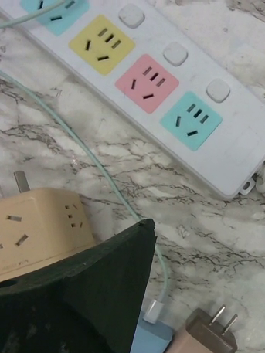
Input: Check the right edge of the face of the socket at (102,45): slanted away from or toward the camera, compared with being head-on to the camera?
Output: toward
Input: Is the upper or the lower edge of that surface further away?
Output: upper
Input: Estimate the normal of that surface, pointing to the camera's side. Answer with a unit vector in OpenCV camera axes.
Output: (-0.19, -0.10, -0.98)
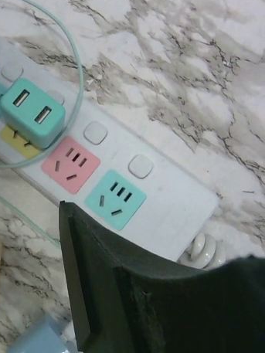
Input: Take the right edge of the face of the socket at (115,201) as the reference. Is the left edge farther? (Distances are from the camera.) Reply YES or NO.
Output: NO
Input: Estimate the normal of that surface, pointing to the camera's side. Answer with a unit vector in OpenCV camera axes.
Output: (0.24, -0.13, -0.96)
